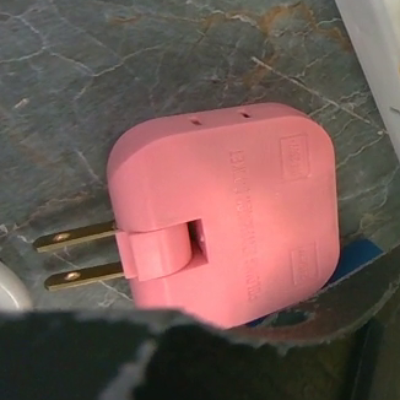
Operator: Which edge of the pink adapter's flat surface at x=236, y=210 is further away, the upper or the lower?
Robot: the lower edge
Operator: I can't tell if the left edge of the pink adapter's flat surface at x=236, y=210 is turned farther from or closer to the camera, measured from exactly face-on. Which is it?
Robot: closer to the camera
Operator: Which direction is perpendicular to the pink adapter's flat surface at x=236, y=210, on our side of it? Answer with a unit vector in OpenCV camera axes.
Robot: x=0.24, y=0.38, z=-0.89
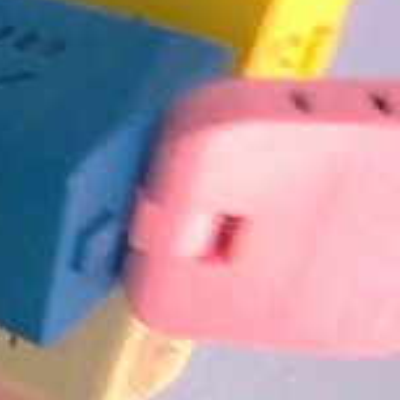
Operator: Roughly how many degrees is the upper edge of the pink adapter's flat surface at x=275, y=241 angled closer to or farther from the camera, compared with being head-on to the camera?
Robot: closer to the camera by 42 degrees
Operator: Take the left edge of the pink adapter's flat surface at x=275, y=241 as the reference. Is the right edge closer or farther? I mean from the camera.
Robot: farther
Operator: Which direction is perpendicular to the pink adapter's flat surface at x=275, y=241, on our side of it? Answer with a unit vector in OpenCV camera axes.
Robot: x=0.11, y=0.64, z=-0.76
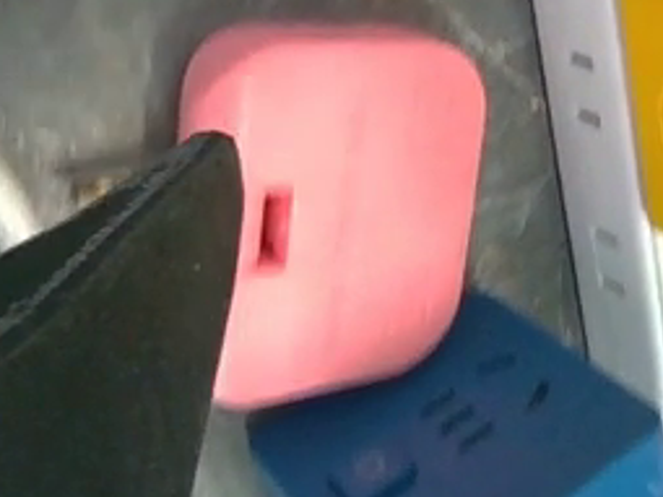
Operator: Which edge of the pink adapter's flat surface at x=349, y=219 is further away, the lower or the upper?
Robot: the lower edge
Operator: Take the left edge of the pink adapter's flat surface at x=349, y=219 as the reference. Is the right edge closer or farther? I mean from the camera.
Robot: farther
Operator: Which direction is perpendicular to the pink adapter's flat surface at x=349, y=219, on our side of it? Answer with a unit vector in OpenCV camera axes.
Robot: x=0.47, y=0.37, z=-0.80
